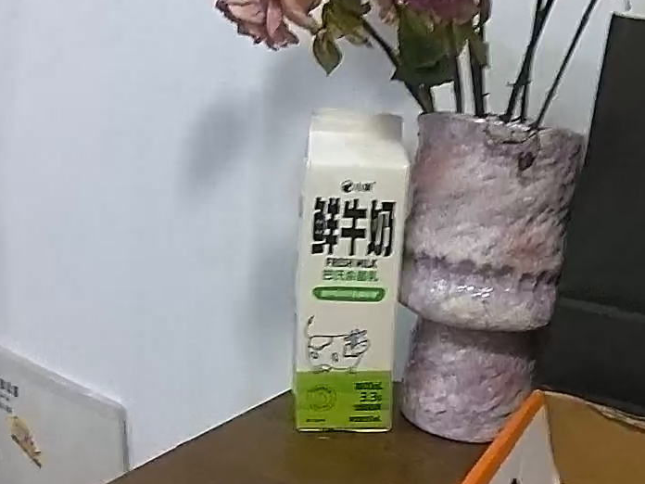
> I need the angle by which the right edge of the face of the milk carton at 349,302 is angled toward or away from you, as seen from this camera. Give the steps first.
Normal (right, down, forward): x=0.07, y=0.16, z=-0.99
Result: 6 degrees away
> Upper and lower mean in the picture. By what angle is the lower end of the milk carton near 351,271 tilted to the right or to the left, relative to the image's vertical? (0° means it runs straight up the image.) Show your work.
Ends: lower 340,431; upper 367,111
Result: 5 degrees left
